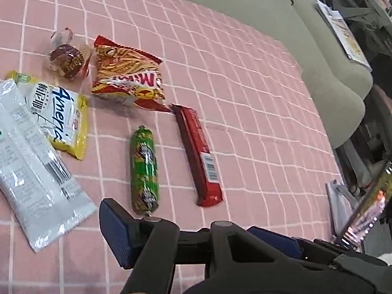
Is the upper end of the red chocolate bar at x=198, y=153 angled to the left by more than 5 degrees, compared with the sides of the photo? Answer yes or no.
yes
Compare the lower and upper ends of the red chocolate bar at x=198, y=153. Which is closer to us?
lower
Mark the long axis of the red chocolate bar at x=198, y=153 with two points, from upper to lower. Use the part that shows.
x=180, y=102 and x=213, y=205
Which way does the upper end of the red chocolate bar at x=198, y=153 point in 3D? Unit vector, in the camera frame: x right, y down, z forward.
x=-0.30, y=-0.87, z=0.39
